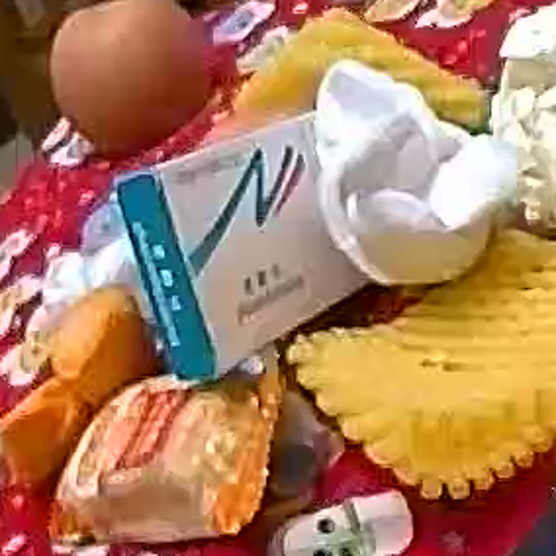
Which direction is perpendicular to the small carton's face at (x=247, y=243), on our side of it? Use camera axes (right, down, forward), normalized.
[0.68, -0.16, -0.71]
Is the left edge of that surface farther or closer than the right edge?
closer
